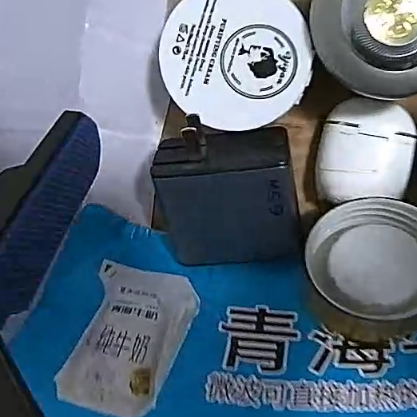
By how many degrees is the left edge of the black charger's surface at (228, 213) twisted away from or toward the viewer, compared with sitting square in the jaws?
1 deg toward
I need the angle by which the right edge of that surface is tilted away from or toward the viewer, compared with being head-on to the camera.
5 deg toward
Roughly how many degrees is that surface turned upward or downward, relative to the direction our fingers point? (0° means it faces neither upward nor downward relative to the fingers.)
6 deg up
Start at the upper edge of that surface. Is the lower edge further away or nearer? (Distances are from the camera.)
Further away
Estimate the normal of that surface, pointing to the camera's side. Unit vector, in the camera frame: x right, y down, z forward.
x=-0.11, y=0.60, z=-0.80
